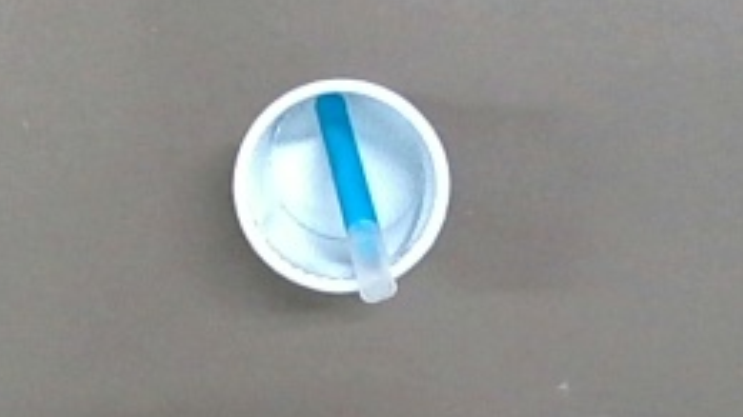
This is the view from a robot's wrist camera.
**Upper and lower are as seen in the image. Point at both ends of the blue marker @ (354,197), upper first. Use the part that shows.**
(327,93) and (380,301)

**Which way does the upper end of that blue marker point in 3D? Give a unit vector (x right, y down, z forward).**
x=-0.19, y=-0.70, z=0.69

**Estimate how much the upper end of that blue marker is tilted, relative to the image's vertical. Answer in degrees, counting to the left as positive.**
14

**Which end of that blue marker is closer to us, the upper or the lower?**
lower

